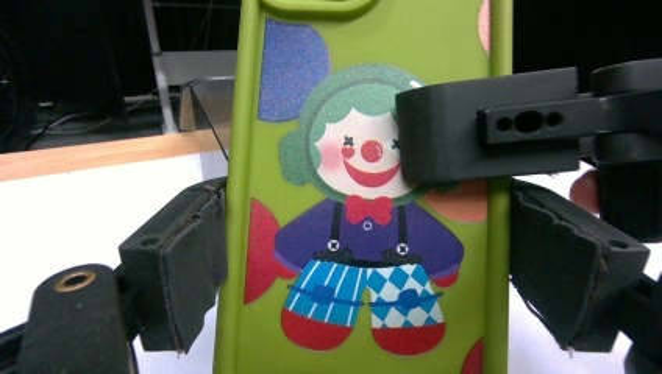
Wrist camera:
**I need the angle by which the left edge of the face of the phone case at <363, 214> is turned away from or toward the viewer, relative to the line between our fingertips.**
1° away from the viewer

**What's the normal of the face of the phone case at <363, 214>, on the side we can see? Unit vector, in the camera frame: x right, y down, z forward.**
x=-0.02, y=-0.07, z=-1.00

